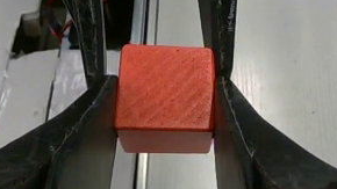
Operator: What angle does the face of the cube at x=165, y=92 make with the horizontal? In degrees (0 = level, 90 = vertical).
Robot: 3°.
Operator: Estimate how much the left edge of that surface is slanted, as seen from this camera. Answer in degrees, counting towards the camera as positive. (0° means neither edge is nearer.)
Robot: 0
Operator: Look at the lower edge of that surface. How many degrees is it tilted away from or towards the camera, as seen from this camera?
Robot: Towards the camera by 23°.
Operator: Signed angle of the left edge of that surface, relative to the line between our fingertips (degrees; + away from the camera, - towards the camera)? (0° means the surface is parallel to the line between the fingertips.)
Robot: -2
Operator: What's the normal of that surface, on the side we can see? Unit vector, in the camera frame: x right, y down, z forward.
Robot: x=0.00, y=-0.38, z=-0.93
